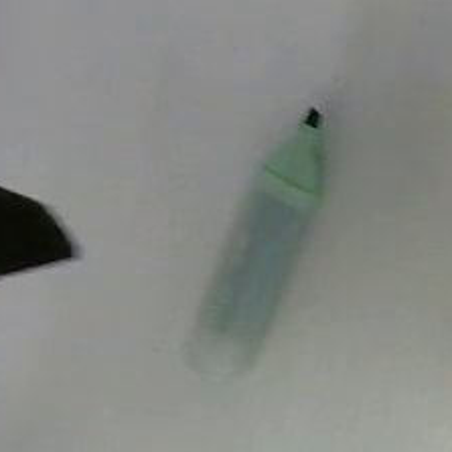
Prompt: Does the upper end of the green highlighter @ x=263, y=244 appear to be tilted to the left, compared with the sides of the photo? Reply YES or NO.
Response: NO

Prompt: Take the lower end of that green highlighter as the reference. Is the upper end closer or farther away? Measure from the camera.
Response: closer

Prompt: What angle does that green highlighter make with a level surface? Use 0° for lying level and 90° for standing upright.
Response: 3°

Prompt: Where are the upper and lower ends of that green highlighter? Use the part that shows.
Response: x=316, y=110 and x=212, y=377

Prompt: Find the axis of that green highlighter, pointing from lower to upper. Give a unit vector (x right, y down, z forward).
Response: (0.34, -0.89, -0.31)

